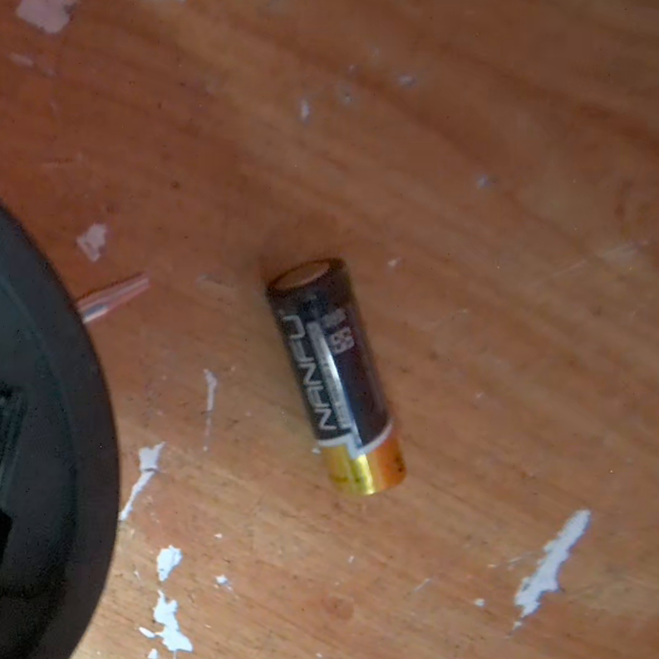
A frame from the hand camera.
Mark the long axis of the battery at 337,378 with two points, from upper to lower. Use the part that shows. 303,265 and 372,494
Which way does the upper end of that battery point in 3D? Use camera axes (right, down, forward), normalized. [-0.28, -0.88, -0.38]
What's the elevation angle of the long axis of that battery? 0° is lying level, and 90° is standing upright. 1 deg
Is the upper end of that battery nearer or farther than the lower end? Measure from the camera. Nearer
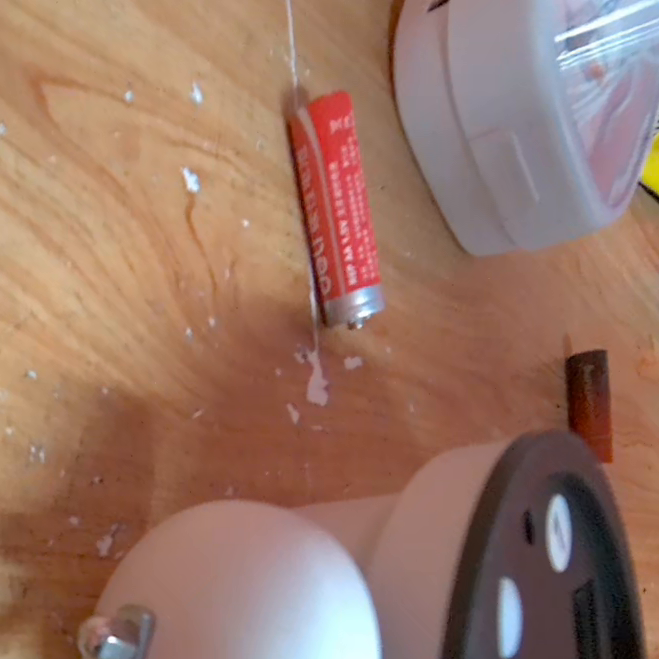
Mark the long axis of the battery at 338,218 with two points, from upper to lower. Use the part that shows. 318,97 and 355,328
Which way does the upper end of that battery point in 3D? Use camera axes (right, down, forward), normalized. [-0.23, -0.97, 0.02]
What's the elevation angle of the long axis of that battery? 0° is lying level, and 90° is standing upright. 1 deg
